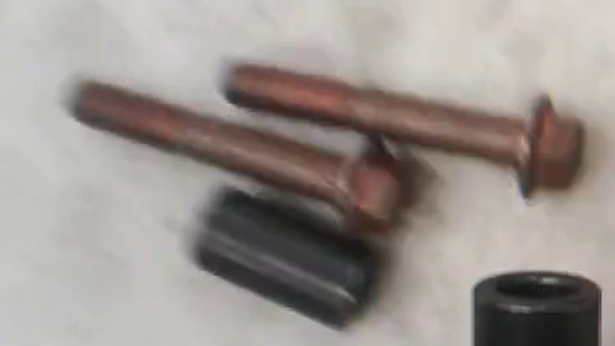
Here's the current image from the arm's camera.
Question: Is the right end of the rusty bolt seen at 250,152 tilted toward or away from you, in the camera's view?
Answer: Toward

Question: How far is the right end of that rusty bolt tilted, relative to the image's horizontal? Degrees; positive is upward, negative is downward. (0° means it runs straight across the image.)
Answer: -18

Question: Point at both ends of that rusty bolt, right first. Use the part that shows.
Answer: 403,201 and 74,95

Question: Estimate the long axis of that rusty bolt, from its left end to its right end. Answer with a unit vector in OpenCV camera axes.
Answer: (0.86, 0.29, -0.43)

